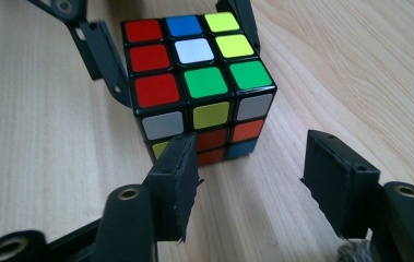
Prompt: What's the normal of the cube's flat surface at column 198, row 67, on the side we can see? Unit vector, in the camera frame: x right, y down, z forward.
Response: (0.03, -0.49, -0.87)

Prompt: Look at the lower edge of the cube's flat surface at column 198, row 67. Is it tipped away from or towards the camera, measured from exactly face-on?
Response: Towards the camera.

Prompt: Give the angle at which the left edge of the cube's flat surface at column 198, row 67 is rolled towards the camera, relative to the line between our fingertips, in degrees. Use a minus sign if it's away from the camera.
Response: 6

